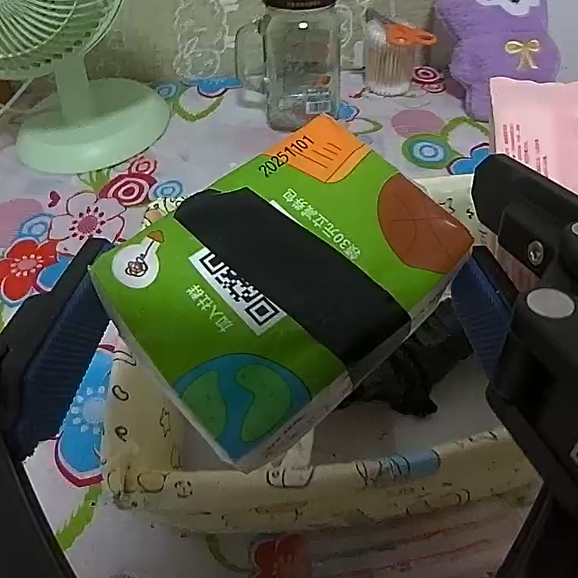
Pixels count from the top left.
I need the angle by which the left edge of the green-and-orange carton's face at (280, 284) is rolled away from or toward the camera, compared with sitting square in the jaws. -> 1° away
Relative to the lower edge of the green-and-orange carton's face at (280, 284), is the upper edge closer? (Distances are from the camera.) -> no
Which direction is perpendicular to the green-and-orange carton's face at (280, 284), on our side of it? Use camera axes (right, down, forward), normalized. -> x=0.00, y=-0.40, z=-0.92
